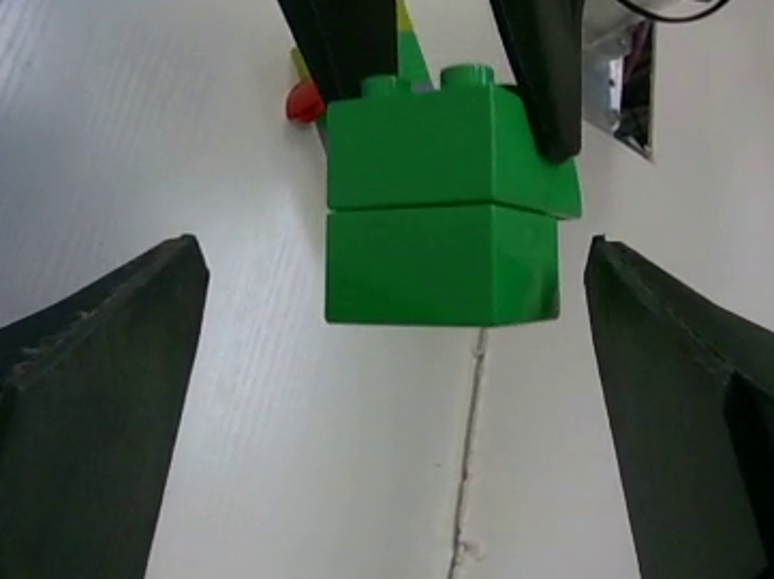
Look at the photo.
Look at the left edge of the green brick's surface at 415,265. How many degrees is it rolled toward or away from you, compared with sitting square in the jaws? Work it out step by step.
Normal (right, down, forward): [-0.49, 0.01, -0.87]
Line between the fingertips: [1.00, -0.01, -0.05]
Result: 27° away from me
